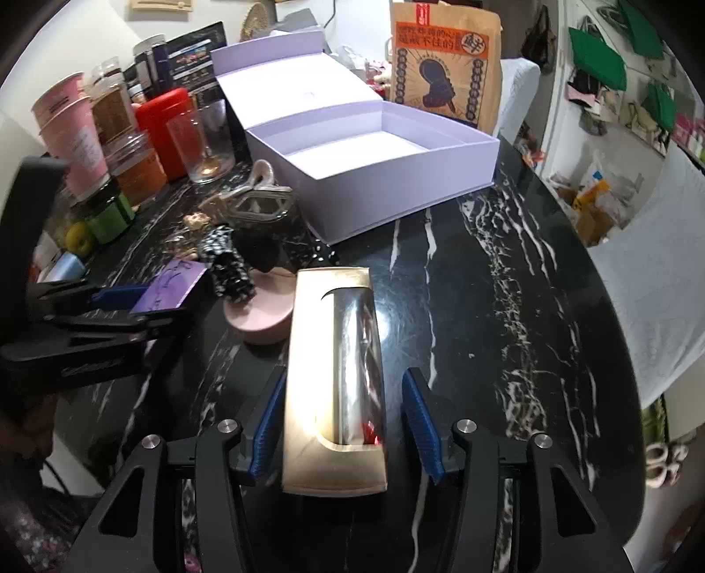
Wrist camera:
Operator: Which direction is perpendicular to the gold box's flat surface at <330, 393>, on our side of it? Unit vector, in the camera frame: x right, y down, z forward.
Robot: (-0.02, -0.61, -0.79)
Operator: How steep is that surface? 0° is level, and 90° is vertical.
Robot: 3°
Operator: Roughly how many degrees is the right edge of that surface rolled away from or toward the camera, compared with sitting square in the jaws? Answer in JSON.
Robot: {"direction": "toward", "degrees": 2}
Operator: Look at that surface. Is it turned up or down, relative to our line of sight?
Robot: Up
